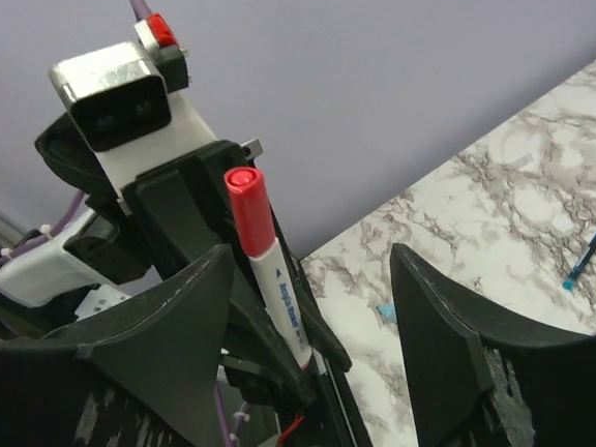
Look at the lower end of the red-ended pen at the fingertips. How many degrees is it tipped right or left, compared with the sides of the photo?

Right by 19°.

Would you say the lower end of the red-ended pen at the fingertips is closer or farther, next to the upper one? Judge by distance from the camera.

Farther.

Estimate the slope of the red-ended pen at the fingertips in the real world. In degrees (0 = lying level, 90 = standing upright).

68°.

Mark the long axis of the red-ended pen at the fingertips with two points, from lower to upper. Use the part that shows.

(305, 367) and (236, 167)

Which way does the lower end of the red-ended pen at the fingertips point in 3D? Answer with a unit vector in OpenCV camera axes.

x=0.17, y=0.69, z=0.70

